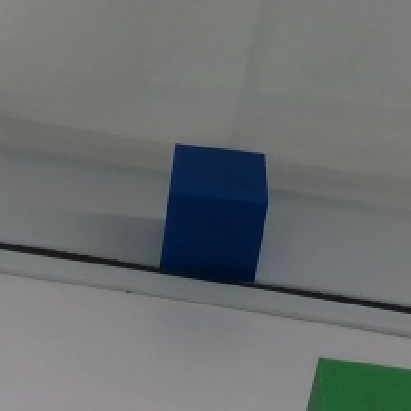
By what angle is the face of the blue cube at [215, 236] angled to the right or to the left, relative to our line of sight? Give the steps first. Normal (right, down, forward): [-0.09, 0.59, -0.80]
Result: to the left by 6 degrees
